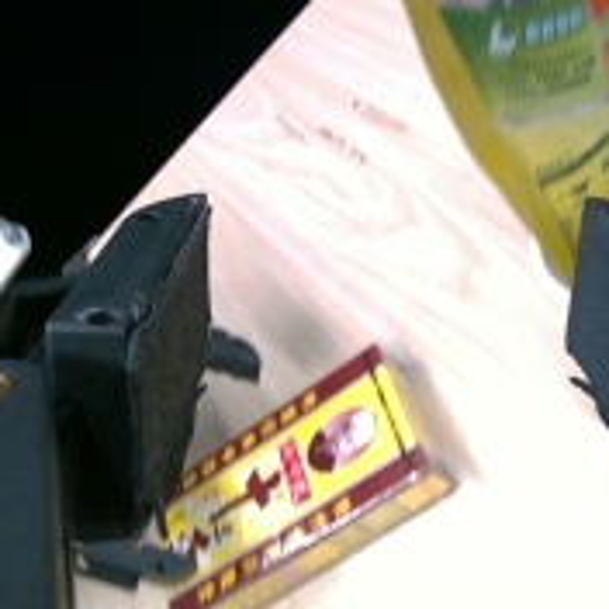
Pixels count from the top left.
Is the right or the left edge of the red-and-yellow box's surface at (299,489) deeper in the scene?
Left.
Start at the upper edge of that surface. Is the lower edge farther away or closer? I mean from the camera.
Closer.
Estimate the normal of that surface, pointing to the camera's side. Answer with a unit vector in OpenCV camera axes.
[-0.57, -0.43, -0.70]
